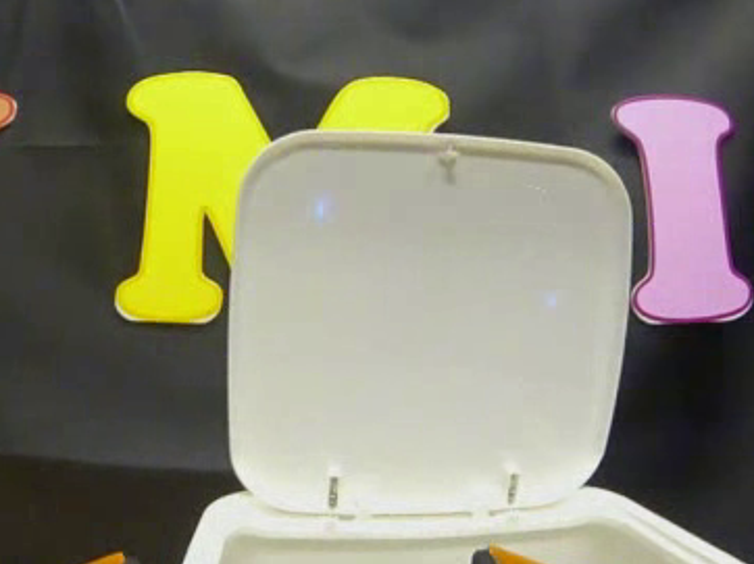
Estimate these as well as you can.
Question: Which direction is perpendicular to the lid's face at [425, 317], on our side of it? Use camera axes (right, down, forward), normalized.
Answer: x=0.12, y=0.08, z=-0.99

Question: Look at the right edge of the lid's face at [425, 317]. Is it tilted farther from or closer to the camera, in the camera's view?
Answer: Farther from the camera.

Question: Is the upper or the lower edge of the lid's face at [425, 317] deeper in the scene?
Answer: The lower edge.

